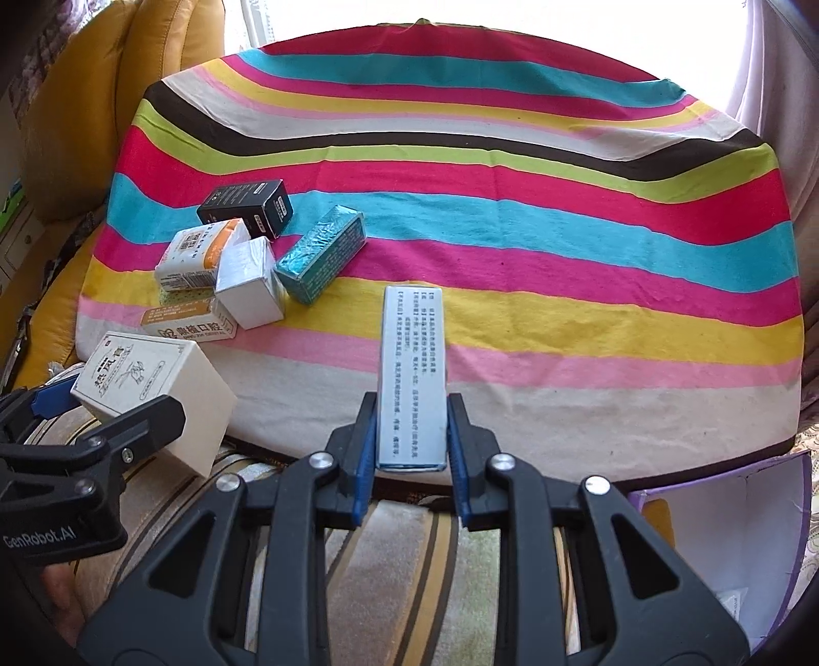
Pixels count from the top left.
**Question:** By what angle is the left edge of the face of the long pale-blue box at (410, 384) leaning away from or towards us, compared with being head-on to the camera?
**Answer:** 2° towards.

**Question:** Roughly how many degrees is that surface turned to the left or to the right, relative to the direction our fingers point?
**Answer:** 2° right.

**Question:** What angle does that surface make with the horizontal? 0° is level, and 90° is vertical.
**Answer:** 5°.

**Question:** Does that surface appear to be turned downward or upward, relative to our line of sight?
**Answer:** Up.

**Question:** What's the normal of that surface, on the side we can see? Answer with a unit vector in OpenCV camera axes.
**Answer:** (0.02, -0.46, -0.89)

